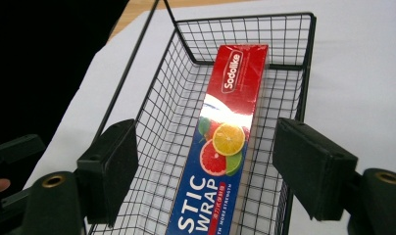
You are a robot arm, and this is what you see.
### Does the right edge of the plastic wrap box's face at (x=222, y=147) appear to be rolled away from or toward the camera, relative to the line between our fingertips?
toward

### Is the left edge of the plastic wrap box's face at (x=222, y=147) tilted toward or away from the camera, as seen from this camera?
away

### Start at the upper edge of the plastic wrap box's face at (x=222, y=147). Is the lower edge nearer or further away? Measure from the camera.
nearer

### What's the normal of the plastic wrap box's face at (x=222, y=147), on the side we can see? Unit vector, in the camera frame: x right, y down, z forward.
[-0.31, -0.40, -0.86]

